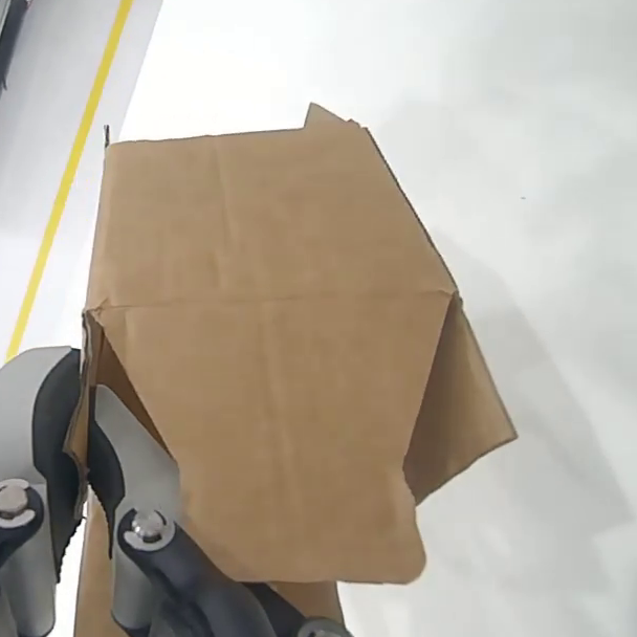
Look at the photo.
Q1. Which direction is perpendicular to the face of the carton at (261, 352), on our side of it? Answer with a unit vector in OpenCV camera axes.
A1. x=0.22, y=-0.67, z=-0.71

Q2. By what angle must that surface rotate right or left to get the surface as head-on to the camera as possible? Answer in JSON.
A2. {"turn": "left", "degrees": 11}

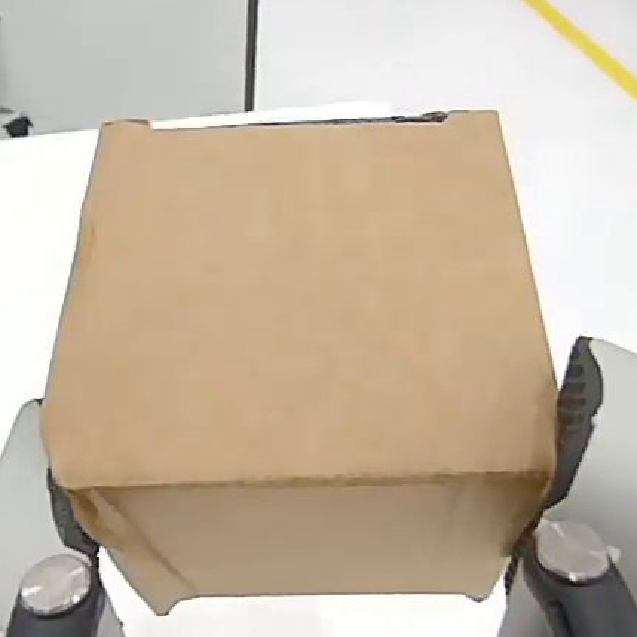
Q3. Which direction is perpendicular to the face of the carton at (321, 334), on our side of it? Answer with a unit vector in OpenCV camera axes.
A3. x=-0.07, y=-0.53, z=-0.85

